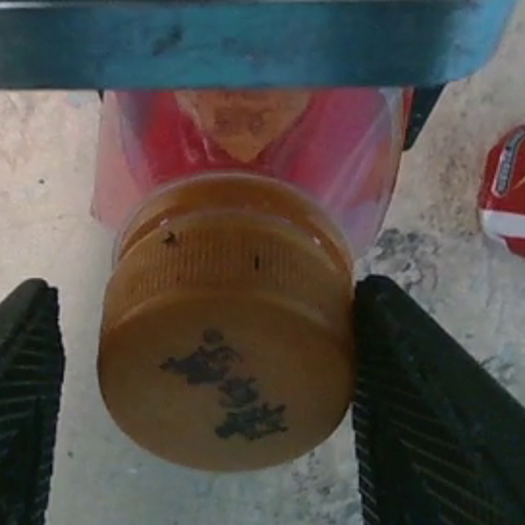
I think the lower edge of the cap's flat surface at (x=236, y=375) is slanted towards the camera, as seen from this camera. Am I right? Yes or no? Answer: no
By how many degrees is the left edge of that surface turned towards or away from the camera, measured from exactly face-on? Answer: 2° towards
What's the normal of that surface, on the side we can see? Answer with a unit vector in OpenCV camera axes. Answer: (0.06, 0.57, -0.82)
